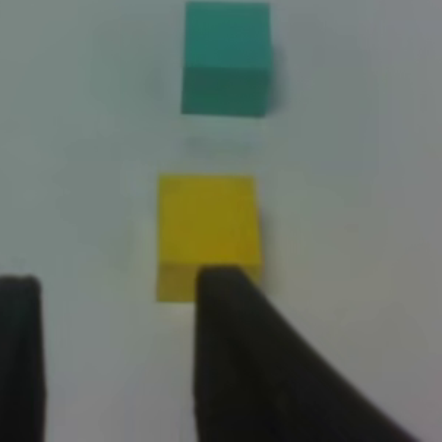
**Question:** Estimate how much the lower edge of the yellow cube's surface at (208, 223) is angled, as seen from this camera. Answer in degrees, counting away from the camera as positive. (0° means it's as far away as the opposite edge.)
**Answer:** -28

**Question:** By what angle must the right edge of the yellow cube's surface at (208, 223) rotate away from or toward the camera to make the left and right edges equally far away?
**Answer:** turn it toward the camera by 5°

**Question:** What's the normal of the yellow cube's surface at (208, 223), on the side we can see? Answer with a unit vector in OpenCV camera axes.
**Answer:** x=0.09, y=-0.48, z=-0.87

